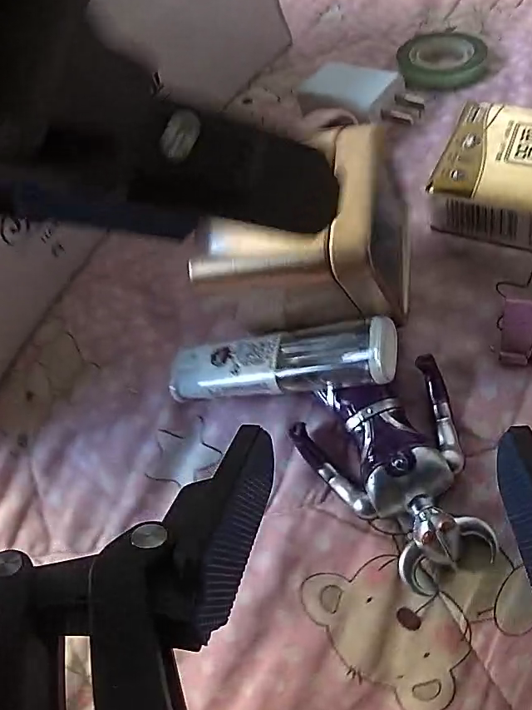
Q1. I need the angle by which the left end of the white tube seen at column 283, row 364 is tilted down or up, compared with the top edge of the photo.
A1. 9° down

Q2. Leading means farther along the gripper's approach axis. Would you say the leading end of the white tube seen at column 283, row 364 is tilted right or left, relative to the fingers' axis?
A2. left

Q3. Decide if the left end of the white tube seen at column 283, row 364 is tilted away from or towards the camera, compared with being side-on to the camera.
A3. away

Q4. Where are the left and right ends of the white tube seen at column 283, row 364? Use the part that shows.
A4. column 167, row 381 and column 399, row 344

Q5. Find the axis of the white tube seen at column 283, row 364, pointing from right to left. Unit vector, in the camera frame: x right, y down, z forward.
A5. (-0.83, 0.15, 0.53)

